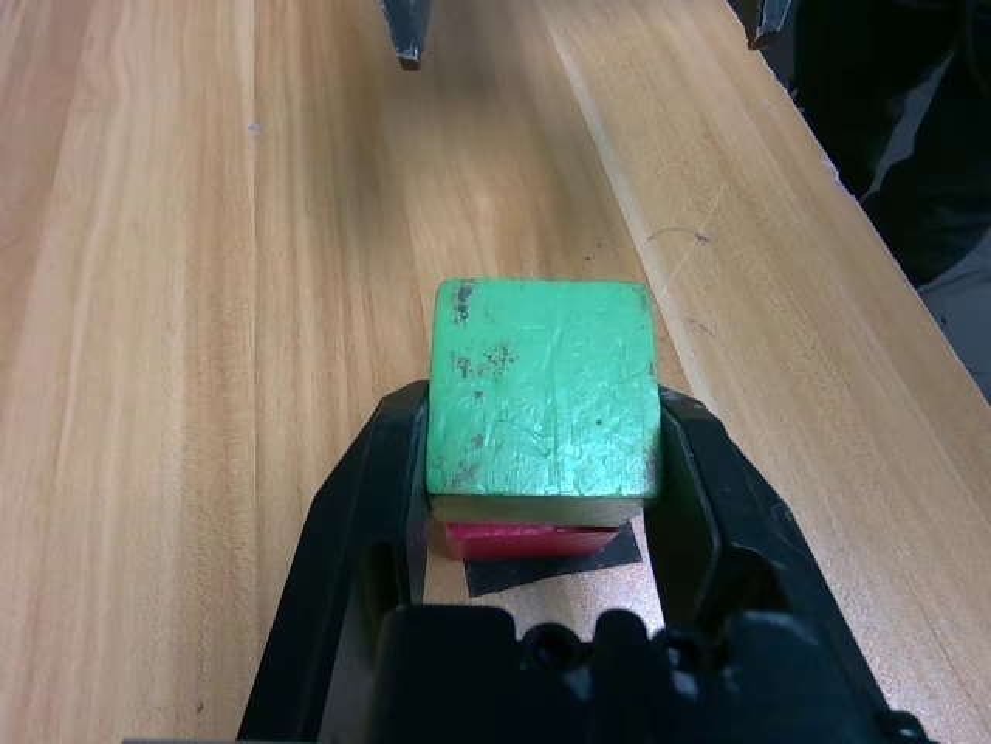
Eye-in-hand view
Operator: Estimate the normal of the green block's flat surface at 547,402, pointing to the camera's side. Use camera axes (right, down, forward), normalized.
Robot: x=0.00, y=-0.38, z=-0.92
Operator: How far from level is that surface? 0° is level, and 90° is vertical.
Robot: 8 degrees
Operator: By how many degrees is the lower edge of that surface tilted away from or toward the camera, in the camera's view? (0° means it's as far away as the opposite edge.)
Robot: toward the camera by 20 degrees
